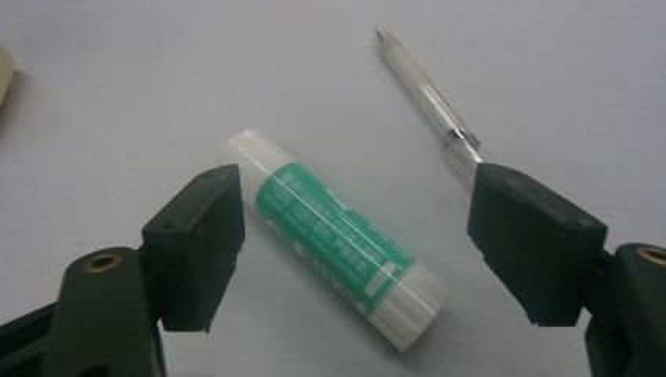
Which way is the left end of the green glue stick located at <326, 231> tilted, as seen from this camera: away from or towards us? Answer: away
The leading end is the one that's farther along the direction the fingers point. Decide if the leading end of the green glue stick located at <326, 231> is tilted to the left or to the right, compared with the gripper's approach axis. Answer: left
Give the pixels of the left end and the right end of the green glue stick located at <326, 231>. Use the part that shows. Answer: <230, 140> and <427, 327>
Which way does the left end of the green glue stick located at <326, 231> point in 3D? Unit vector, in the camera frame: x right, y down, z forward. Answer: [-0.70, -0.61, 0.38]
